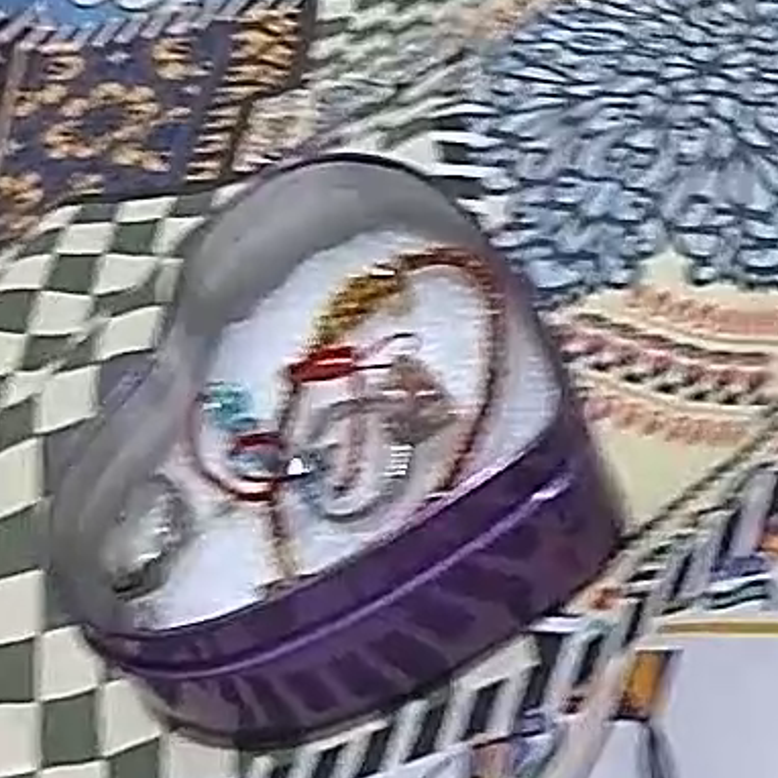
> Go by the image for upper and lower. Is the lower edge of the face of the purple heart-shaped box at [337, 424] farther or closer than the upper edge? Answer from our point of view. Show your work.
Normal (right, down, forward): (-0.43, -0.60, -0.67)
Result: Closer
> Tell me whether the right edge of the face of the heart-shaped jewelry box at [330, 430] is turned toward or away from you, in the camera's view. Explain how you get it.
Normal (right, down, forward): (-0.45, -0.60, -0.66)
Result: Toward
